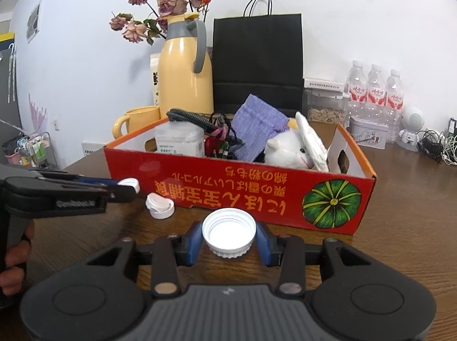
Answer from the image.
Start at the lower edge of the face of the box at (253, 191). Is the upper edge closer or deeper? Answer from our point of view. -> Closer.
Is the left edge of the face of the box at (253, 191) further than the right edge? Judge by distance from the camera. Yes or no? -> Yes.
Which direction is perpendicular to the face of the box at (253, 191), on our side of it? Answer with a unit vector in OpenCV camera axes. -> x=-0.31, y=0.45, z=-0.83
